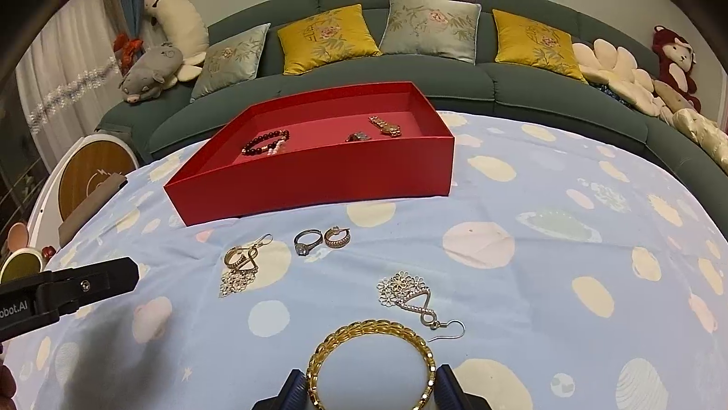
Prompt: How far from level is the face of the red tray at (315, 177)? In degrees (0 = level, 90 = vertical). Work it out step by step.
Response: Normal (right, down, forward): x=-0.01, y=0.57, z=-0.82
Up: x=-0.12, y=-0.82, z=-0.57
Result: 90°

